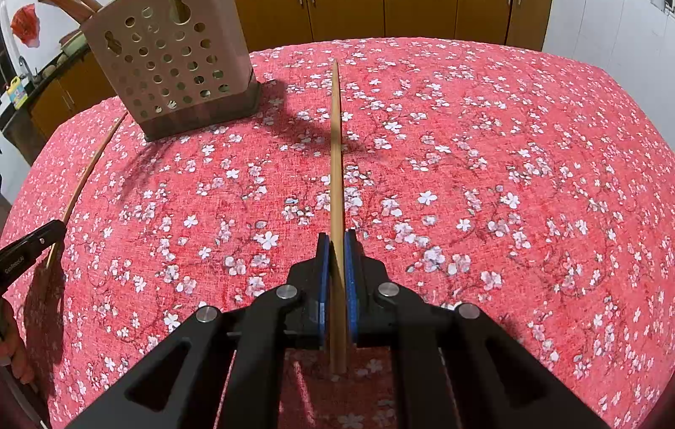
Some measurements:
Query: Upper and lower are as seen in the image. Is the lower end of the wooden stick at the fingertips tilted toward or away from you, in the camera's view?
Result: Toward me
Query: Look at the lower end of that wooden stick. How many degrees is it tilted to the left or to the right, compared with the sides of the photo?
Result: To the right by 1 degree
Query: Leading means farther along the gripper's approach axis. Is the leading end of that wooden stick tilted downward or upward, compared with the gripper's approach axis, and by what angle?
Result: Upward by 36 degrees
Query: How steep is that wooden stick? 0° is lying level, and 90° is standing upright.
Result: 1 degree
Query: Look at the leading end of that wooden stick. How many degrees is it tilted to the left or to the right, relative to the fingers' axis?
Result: To the left by 1 degree
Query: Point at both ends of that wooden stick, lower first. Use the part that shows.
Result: (339,373) and (335,60)
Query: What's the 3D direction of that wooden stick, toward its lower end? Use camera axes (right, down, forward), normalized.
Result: x=0.01, y=0.86, z=-0.51
